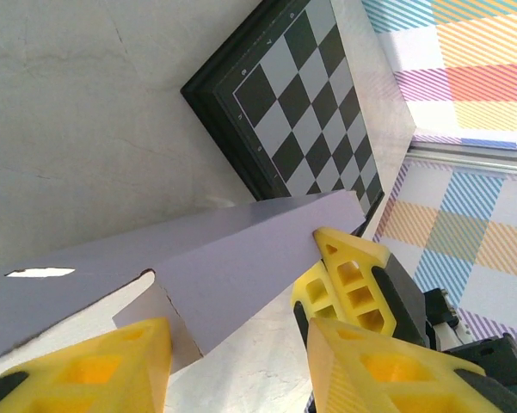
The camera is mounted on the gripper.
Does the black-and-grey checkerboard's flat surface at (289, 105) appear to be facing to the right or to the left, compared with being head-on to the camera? to the right
